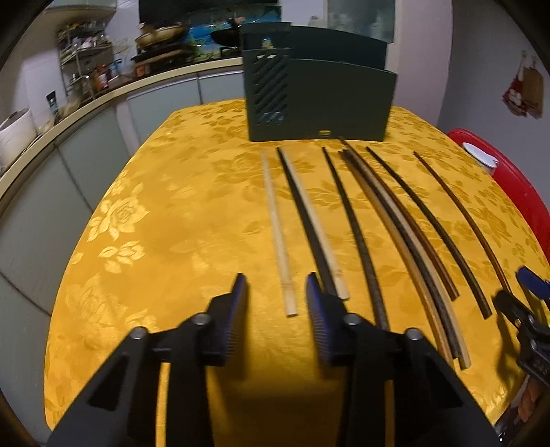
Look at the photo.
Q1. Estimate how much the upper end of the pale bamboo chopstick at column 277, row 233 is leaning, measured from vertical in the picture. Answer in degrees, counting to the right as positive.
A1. -10

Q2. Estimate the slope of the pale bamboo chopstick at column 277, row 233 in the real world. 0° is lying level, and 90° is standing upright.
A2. 0°.

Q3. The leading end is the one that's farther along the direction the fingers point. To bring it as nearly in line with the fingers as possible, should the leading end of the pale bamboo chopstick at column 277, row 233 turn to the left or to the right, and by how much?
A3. Turn it 8° right.

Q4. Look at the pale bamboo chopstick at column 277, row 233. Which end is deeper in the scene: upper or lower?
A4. Upper.

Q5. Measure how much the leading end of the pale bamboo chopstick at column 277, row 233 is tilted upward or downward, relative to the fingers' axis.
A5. 32° up.

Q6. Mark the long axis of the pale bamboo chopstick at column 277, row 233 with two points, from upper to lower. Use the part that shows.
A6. column 262, row 151 and column 292, row 316

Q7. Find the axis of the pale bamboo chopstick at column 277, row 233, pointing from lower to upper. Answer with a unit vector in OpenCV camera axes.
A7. x=-0.13, y=-0.72, z=0.68

